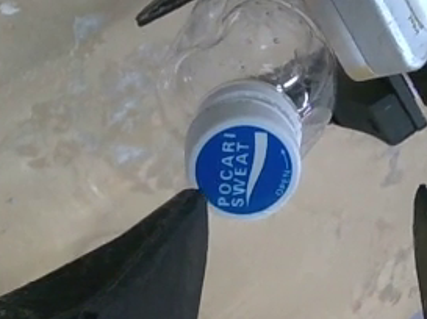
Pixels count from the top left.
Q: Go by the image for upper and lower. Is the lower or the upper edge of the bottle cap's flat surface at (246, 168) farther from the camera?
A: Lower.
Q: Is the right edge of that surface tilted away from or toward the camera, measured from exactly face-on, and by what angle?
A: Toward by 3°.
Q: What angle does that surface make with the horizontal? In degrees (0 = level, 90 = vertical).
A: 38°.
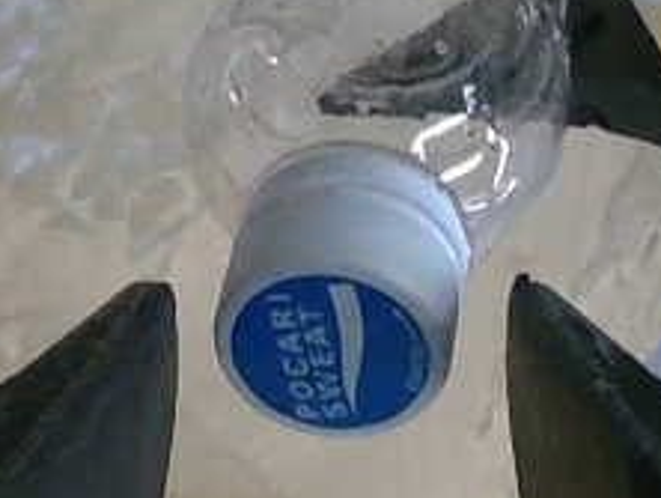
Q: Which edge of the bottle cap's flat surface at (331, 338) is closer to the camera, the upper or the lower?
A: Upper.
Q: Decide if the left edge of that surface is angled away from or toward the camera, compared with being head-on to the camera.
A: Away.
